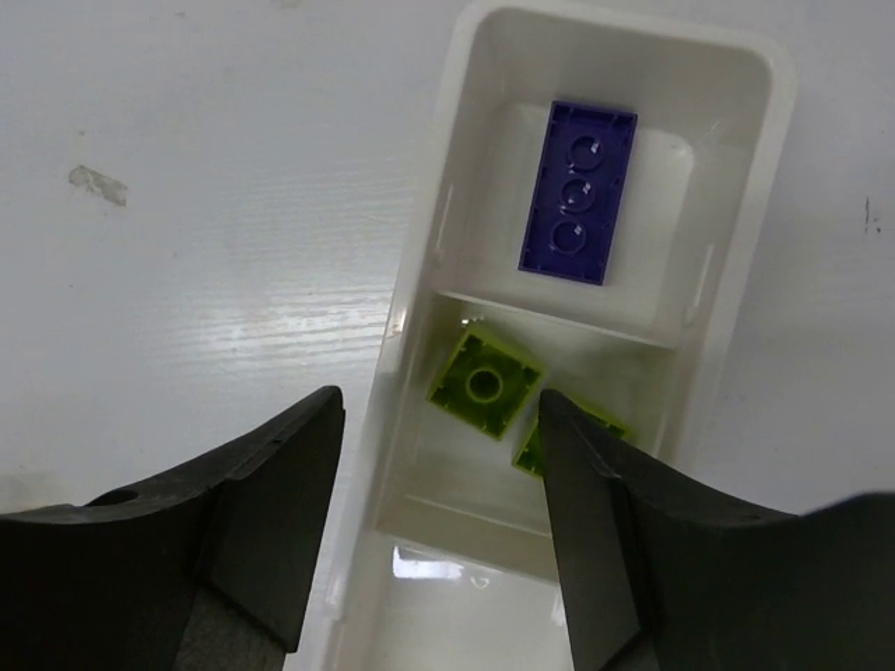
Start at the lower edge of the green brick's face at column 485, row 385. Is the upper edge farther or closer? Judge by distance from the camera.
Closer
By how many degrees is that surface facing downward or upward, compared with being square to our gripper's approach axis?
43 deg up
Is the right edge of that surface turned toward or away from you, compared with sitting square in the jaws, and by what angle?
5 deg away
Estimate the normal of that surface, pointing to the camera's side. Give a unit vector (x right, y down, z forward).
[0.05, 0.13, -0.99]
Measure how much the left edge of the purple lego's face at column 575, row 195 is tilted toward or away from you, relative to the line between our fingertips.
4 deg away
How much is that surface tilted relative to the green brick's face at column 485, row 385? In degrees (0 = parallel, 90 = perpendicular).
10 deg
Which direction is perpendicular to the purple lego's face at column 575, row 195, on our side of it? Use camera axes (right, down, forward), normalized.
[-0.11, 0.07, -0.99]
